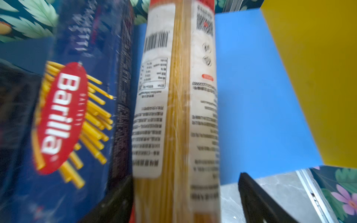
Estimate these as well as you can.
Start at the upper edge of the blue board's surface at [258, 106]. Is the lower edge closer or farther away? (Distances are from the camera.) Closer.
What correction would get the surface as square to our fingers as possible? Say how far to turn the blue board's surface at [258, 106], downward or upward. Turn it 43 degrees down.
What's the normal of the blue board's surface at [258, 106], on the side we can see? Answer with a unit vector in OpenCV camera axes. [-0.04, -0.25, -0.97]
